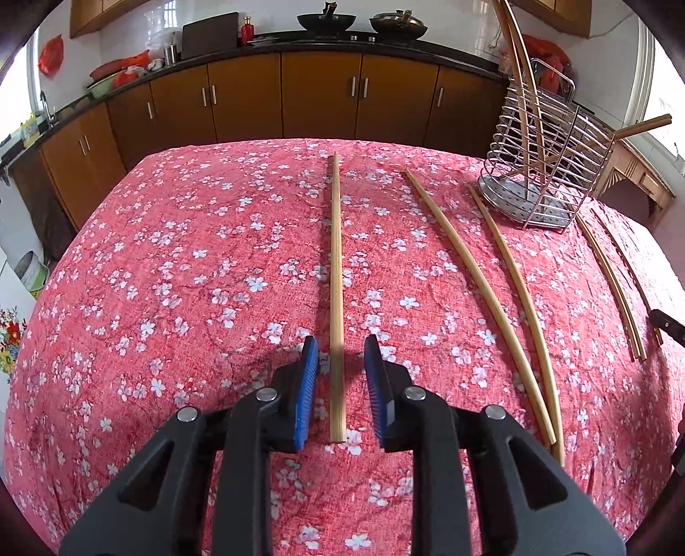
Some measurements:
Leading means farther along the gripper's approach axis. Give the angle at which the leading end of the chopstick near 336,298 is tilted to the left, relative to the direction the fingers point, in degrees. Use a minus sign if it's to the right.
1

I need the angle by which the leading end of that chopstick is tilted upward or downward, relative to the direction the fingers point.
36° upward

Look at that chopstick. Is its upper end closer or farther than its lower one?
farther

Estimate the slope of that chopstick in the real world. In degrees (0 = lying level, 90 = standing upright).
0°

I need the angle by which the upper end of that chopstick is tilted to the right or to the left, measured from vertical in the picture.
0°

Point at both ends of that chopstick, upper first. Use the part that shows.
336,152 and 338,443

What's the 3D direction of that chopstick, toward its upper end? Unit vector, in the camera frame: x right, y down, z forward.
x=-0.02, y=-0.78, z=0.62

